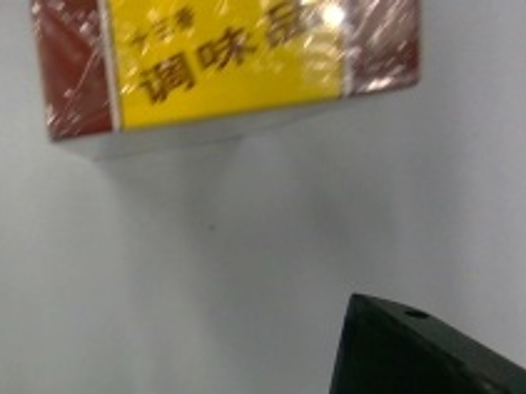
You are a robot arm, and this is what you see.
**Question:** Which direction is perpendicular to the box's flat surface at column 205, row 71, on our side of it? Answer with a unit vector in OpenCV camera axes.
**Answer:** x=0.24, y=0.07, z=-0.97

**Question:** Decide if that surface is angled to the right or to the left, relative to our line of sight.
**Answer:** to the right

